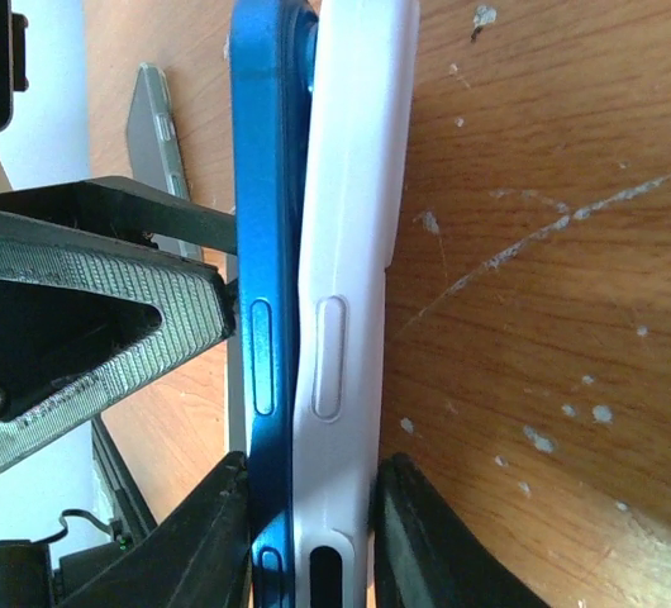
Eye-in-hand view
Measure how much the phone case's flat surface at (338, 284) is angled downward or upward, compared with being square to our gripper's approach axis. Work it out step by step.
Normal (right, down, forward): (-0.16, 0.14, -0.98)
Fingers: (-0.03, -0.47, 0.88)
Result: up by 20°
